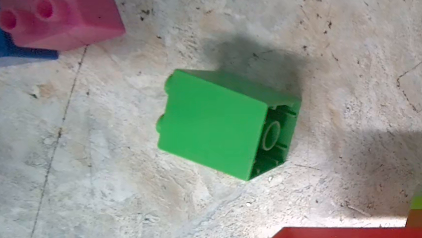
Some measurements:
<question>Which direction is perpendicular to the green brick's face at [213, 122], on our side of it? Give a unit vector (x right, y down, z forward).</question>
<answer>(-0.54, 0.11, -0.83)</answer>
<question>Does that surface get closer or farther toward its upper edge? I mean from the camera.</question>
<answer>Closer</answer>
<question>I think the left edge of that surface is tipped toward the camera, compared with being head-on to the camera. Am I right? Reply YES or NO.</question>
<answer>NO</answer>
